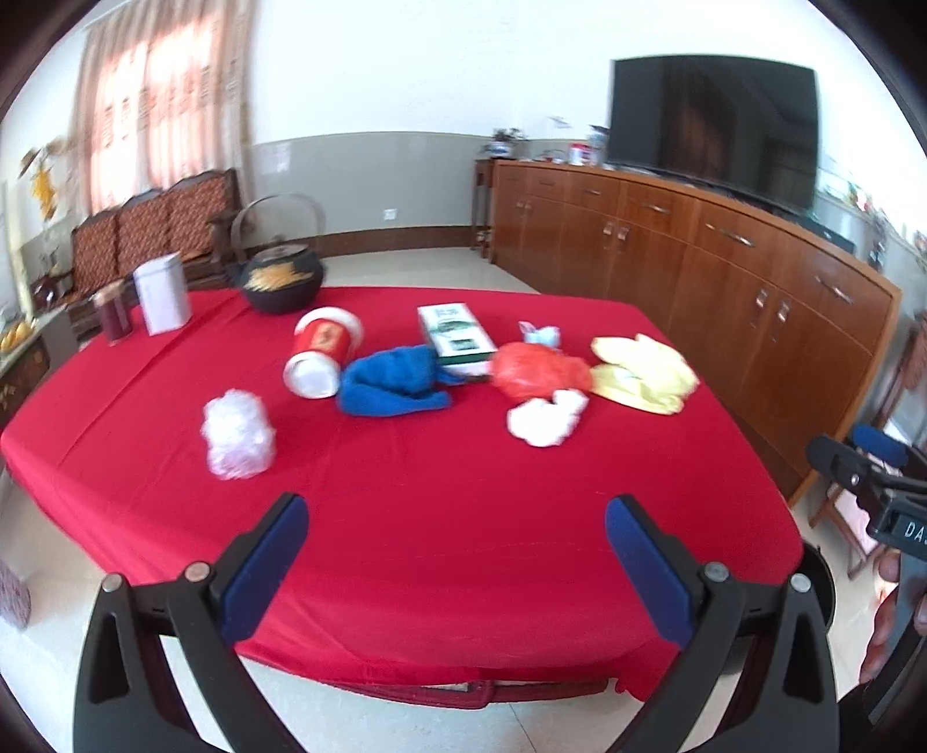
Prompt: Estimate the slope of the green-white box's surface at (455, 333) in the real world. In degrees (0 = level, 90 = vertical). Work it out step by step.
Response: Normal (right, down, forward): [0.02, -0.82, -0.57]
Up: [0.05, -0.83, -0.55]
Result: 2 degrees.

